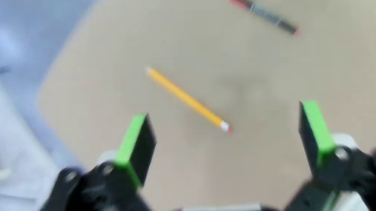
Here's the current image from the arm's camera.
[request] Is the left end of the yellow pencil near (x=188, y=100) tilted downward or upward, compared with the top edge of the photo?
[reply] up
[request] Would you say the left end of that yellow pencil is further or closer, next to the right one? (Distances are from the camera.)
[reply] further
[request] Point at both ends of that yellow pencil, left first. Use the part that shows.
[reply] (x=146, y=68) and (x=232, y=130)
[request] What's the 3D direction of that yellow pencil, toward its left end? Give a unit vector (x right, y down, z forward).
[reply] (-0.79, -0.58, 0.20)
